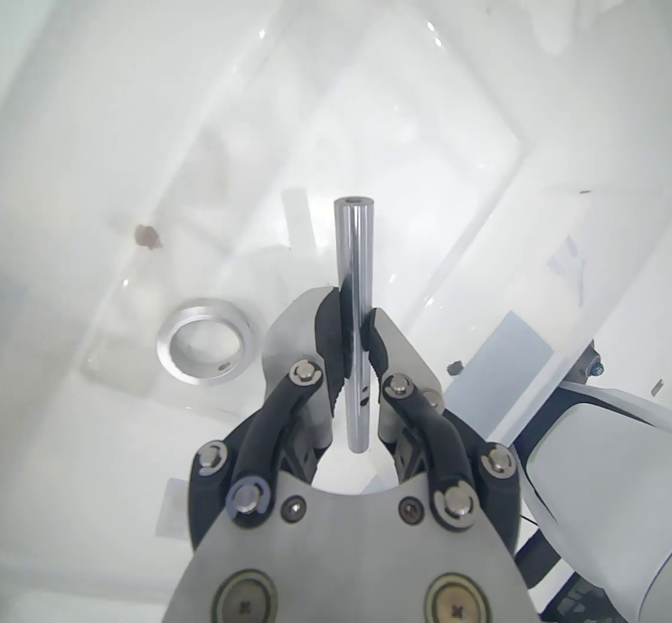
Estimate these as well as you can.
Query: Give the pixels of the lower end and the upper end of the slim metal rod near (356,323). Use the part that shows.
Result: (357,453) and (354,196)
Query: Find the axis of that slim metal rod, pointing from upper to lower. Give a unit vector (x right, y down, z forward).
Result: (0.04, 0.92, 0.40)
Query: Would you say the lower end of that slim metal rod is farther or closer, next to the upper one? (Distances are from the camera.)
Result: Farther
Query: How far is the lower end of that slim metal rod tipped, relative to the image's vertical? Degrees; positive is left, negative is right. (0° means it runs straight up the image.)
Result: -1
